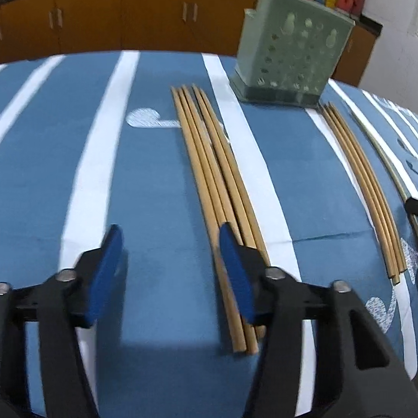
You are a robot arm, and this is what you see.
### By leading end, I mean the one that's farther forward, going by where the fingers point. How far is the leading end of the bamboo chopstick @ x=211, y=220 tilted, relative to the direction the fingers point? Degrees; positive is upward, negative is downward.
34

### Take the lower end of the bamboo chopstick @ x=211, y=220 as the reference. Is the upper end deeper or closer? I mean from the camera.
Deeper

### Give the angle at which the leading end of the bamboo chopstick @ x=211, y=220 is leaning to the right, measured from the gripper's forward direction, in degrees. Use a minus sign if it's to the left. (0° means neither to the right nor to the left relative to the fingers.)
-8

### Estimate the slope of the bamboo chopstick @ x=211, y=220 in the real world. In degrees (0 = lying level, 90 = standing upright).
0°

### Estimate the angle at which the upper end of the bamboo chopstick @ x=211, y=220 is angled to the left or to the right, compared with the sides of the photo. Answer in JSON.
{"direction": "left", "degrees": 13}

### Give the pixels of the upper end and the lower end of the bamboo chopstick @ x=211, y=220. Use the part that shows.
x=176, y=87 and x=238, y=352

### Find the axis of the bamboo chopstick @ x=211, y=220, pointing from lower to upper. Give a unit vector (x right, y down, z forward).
[-0.21, -0.85, 0.49]

